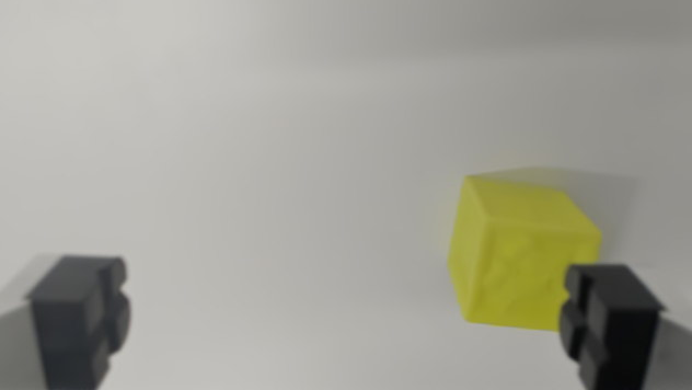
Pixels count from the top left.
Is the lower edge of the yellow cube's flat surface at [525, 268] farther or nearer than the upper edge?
farther
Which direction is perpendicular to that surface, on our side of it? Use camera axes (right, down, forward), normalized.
(0.02, 0.39, -0.92)
